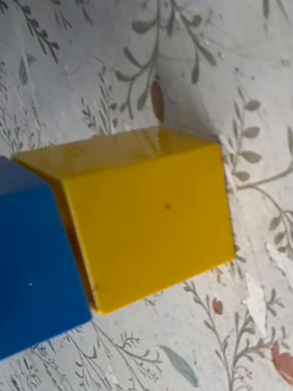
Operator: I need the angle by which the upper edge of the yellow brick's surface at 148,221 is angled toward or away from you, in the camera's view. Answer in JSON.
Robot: {"direction": "toward", "degrees": 16}
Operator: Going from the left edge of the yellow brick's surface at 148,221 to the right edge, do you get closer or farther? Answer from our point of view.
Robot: farther
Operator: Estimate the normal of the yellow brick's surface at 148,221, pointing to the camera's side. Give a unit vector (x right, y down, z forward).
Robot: x=0.37, y=0.22, z=-0.90
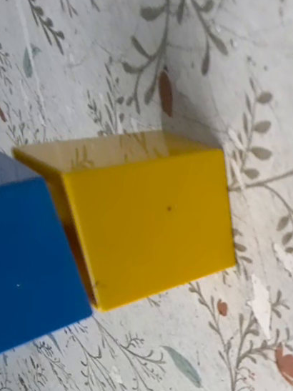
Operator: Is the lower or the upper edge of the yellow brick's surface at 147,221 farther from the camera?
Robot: the lower edge
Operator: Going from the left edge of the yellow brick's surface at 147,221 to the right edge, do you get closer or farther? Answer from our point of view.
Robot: farther
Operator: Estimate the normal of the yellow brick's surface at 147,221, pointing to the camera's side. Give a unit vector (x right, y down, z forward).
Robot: x=0.41, y=0.22, z=-0.88
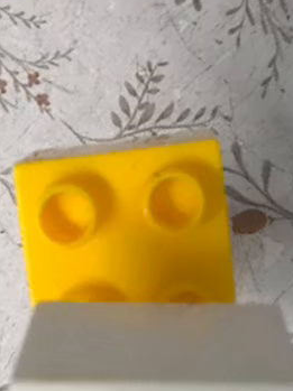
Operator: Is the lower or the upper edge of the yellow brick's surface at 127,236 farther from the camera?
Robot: the lower edge
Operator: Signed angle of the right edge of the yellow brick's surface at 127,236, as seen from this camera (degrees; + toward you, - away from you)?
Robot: 6
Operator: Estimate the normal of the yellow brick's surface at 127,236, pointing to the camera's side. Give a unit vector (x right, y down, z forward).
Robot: x=-0.07, y=0.13, z=-0.99
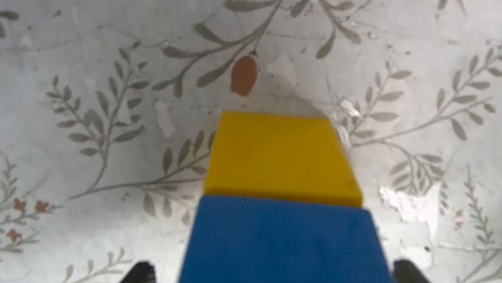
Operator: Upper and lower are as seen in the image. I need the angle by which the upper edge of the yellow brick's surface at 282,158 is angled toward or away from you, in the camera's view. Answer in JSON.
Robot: {"direction": "away", "degrees": 63}
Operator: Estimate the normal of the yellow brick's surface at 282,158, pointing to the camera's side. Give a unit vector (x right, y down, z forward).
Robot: x=0.07, y=-0.91, z=-0.42
